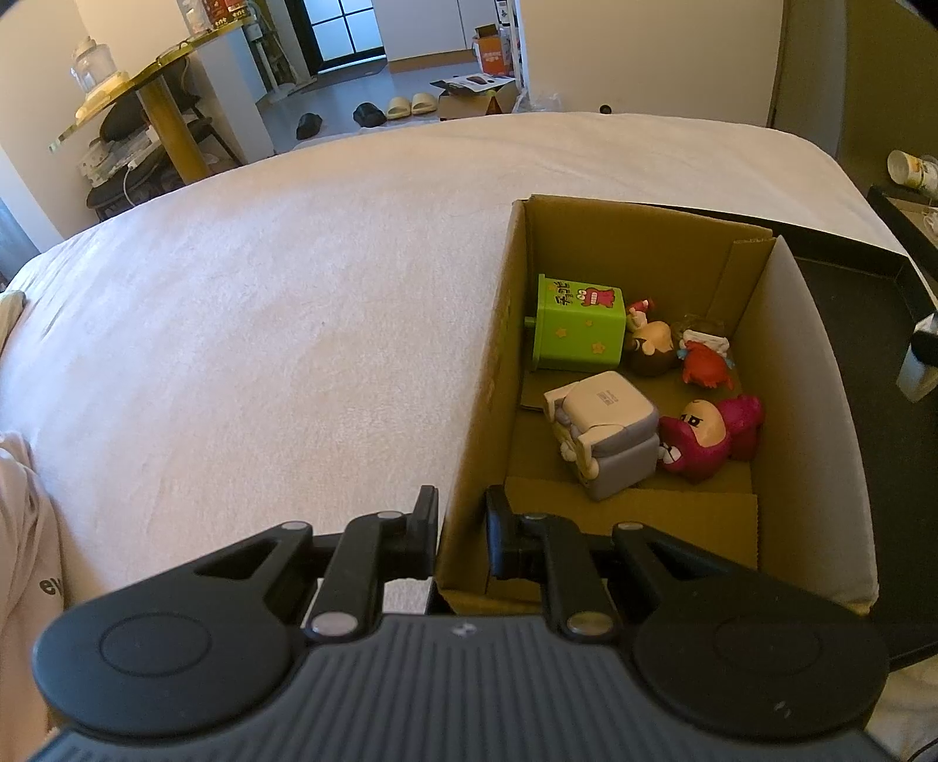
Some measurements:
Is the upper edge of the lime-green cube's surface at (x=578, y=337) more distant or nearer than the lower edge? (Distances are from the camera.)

Nearer.

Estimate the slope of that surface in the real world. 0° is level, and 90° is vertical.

58 deg.

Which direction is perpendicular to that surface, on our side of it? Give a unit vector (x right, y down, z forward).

x=-0.09, y=0.41, z=-0.91

